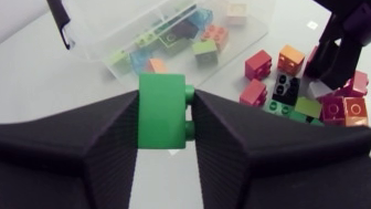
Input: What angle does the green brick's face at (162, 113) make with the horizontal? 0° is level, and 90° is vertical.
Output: 32 deg.
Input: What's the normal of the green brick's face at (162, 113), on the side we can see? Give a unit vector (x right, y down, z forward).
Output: x=0.11, y=-0.02, z=-0.99
